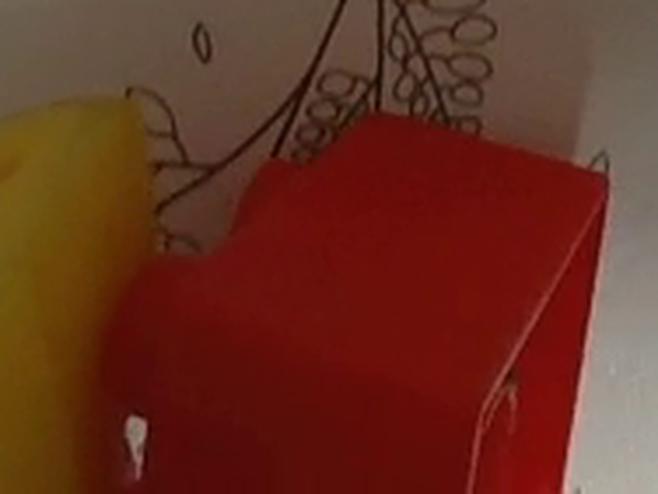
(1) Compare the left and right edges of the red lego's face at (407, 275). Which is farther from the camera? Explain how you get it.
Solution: Normal (right, down, forward): x=0.12, y=-0.87, z=-0.48
Result: right
